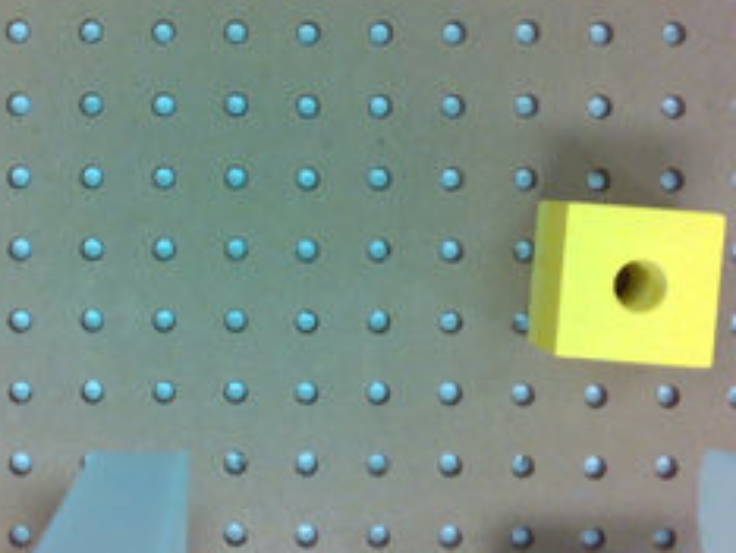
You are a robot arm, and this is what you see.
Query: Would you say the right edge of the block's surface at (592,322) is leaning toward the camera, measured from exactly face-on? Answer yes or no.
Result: No.
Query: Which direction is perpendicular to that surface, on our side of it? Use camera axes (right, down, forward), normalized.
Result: x=0.13, y=0.08, z=-0.99
